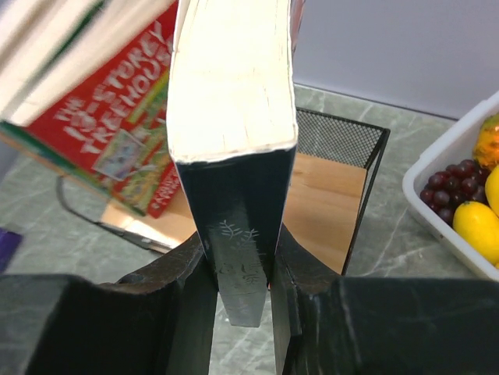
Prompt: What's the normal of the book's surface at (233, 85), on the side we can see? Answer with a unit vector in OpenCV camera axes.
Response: [-0.08, -0.38, -0.92]

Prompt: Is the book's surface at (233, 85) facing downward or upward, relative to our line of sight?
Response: Up.

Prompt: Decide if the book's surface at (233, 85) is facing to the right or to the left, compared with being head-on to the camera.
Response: Left.

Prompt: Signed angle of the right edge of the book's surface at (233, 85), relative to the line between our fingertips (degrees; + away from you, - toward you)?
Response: -3

